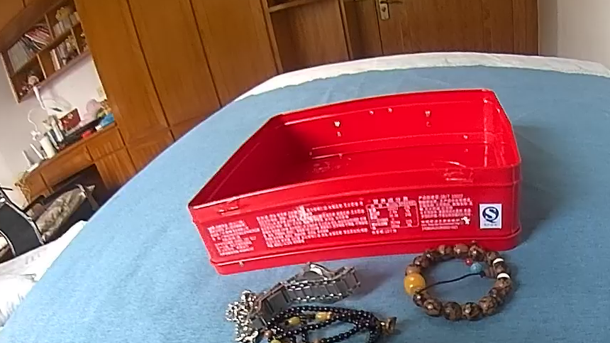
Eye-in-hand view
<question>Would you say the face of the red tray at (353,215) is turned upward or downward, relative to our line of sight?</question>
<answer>down</answer>
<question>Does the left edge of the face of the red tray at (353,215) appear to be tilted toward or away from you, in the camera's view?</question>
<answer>away</answer>
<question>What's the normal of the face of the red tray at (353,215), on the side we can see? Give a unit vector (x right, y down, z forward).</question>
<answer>[-0.24, 0.40, -0.89]</answer>
